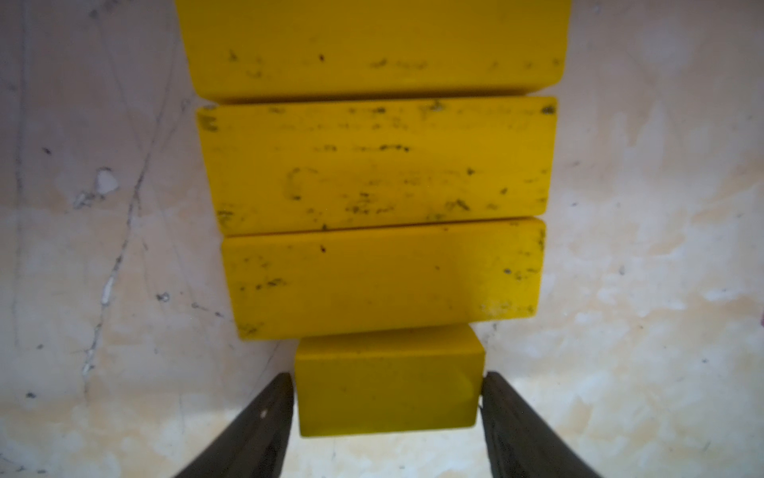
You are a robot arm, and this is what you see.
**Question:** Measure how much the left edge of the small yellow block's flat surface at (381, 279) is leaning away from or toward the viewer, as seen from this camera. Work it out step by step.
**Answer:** Normal (right, down, forward): [0.08, 0.27, -0.96]
Result: Toward by 5°

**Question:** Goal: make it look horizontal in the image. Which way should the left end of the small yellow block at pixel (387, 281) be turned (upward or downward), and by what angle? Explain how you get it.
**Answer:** Ends: left (222, 299); right (550, 262)
Result: Turn it up by 6°

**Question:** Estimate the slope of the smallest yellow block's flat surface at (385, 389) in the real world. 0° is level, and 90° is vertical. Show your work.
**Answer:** Normal (right, down, forward): [0.06, 0.25, -0.97]
Up: [0.07, 0.28, -0.96]
Result: 2°

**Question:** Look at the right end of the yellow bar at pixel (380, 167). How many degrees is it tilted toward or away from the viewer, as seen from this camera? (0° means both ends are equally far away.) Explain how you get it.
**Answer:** Ends: right (552, 162); left (206, 172)
Axis, left to right (right, down, forward): [1.00, -0.05, 0.06]
Result: Away by 5°

